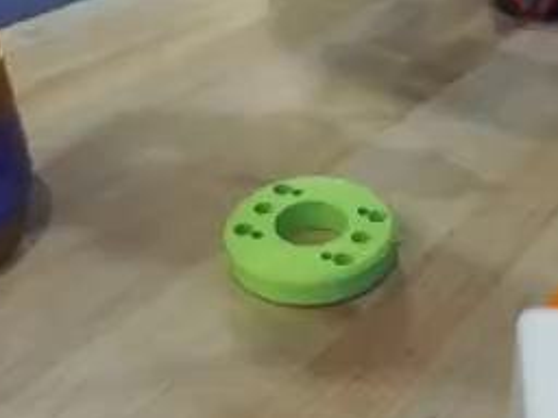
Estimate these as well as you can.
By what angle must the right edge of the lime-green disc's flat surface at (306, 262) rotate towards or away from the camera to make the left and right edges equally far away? Turn it 7° away from the camera.
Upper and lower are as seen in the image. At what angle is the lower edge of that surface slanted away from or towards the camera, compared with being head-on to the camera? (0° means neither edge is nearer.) 48° towards.
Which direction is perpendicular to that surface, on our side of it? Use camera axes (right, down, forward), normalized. x=-0.09, y=-0.78, z=-0.61
